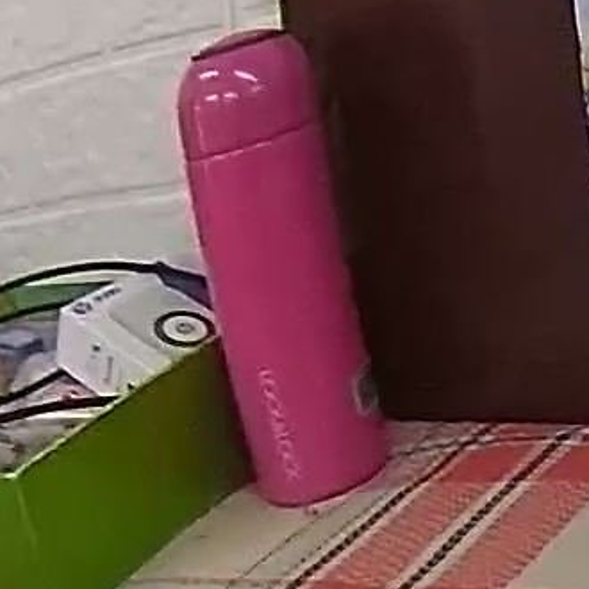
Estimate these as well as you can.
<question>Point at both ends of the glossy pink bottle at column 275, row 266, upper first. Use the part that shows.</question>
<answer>column 234, row 35 and column 334, row 494</answer>
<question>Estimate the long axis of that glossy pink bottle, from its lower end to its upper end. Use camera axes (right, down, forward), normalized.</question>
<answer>x=-0.27, y=-0.95, z=-0.18</answer>
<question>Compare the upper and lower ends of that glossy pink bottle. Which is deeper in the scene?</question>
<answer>the lower end</answer>
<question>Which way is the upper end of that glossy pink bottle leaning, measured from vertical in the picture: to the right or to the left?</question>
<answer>left</answer>
